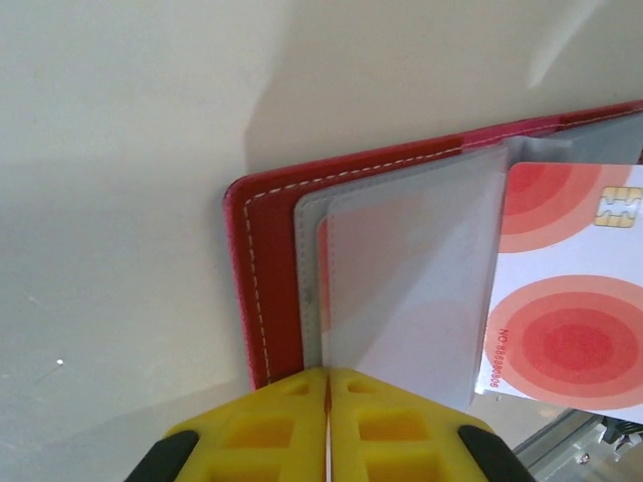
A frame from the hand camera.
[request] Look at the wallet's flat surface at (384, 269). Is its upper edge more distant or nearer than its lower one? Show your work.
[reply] Normal (right, down, forward): [0.52, 0.35, -0.78]
Result: Nearer.
